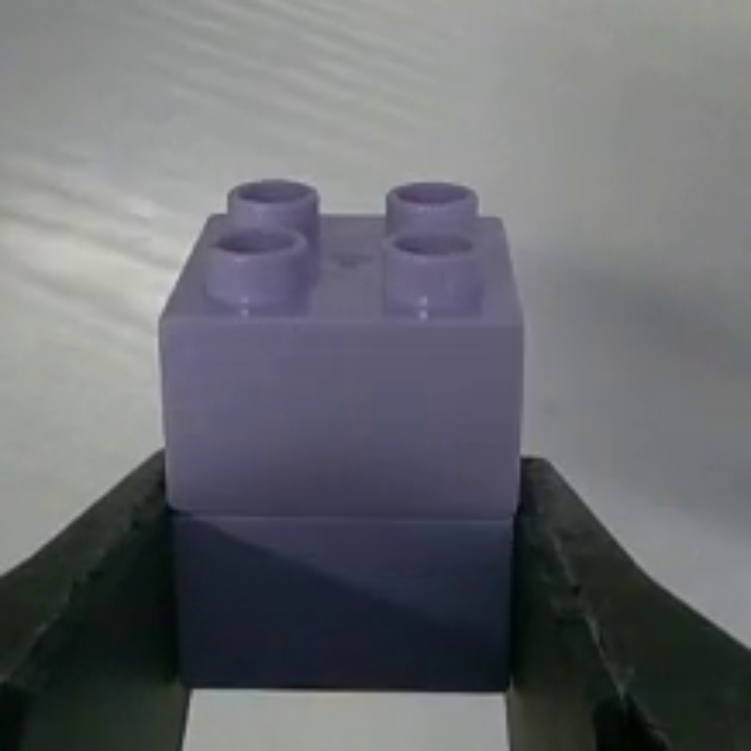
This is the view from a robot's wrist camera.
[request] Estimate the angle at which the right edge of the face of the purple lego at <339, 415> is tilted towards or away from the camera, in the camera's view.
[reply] towards by 6°
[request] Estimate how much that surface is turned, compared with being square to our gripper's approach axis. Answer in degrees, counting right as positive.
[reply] -3
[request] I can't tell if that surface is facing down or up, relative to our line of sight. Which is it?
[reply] down
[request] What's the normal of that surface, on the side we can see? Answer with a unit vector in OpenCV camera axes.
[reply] [-0.06, 0.35, -0.94]
